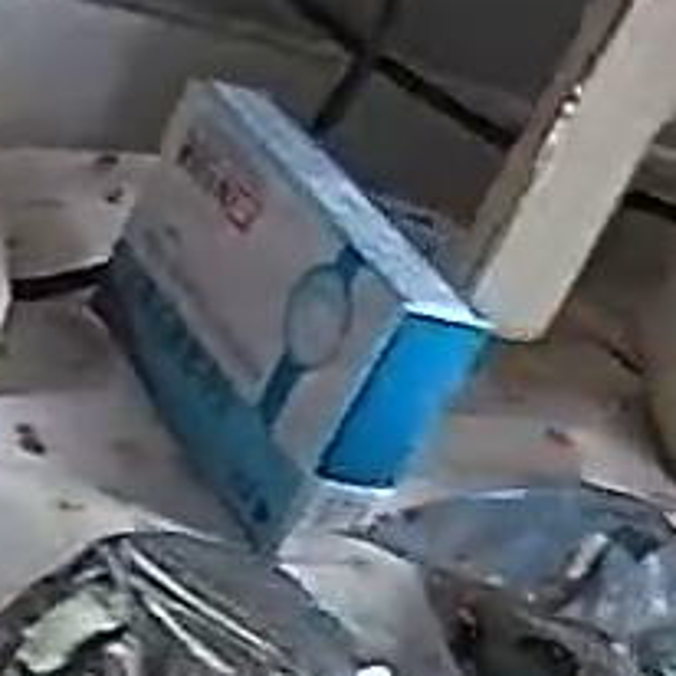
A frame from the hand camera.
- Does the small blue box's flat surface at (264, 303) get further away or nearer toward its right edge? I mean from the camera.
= nearer
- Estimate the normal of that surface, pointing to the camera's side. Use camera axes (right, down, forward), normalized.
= x=-0.78, y=-0.16, z=-0.60
